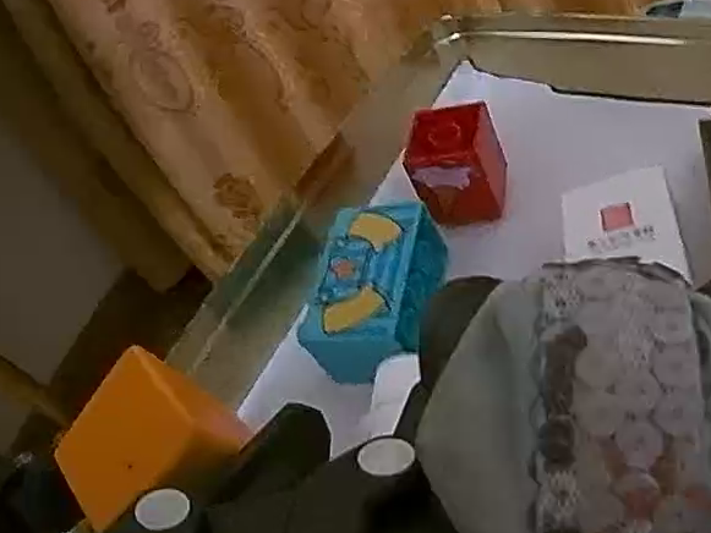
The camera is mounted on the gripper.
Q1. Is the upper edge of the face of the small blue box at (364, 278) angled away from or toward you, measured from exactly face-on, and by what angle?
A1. 40° away.

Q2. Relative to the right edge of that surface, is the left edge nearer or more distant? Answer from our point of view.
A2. More distant.

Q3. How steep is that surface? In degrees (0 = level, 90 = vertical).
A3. 7°.

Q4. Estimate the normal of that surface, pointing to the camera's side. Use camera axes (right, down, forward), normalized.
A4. (-0.41, -0.60, -0.69)

